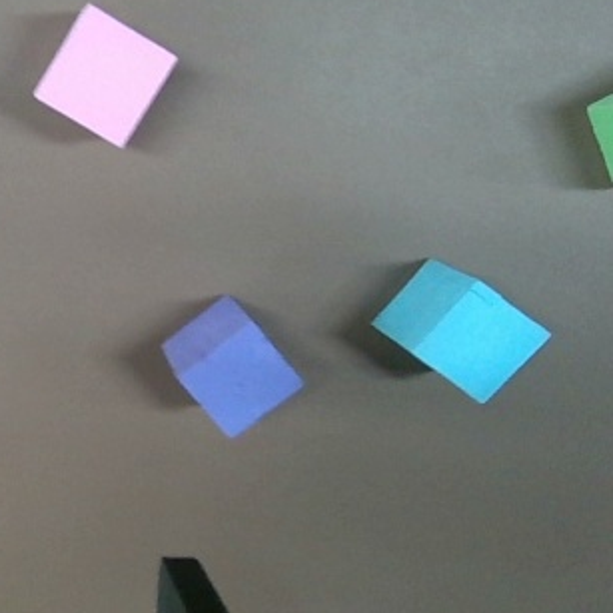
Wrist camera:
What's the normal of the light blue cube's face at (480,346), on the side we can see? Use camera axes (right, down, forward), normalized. (0.31, 0.26, -0.91)
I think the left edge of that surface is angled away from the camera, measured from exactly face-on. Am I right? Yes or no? no
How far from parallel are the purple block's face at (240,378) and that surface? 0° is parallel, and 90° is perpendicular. 1 degree
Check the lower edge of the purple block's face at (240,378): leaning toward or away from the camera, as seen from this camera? away
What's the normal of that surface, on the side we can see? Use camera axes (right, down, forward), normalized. (0.33, 0.26, -0.91)
